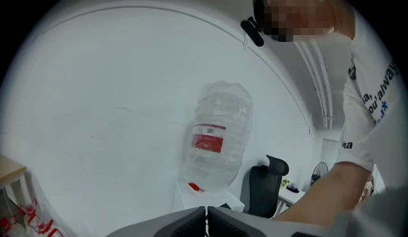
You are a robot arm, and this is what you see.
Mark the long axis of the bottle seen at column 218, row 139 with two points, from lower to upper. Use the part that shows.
column 206, row 192 and column 230, row 81

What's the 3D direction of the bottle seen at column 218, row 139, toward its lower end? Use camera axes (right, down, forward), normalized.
(-0.20, 0.95, -0.23)

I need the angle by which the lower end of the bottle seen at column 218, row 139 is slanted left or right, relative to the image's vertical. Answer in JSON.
{"direction": "left", "degrees": 12}

